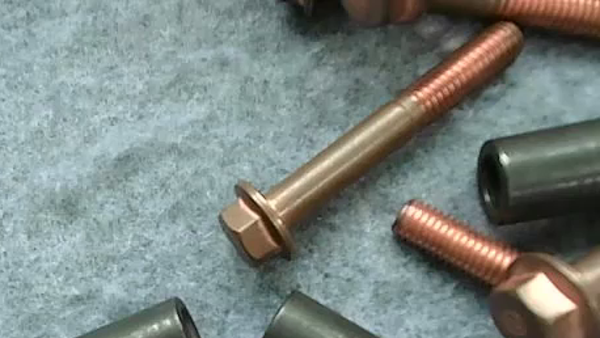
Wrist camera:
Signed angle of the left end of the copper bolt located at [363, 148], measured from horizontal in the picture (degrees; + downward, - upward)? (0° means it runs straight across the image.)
36
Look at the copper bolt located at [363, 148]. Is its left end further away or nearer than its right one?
nearer
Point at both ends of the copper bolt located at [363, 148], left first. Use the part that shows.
[233, 243] and [521, 32]
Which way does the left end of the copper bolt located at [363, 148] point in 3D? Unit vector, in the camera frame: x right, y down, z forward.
[-0.77, 0.55, -0.32]
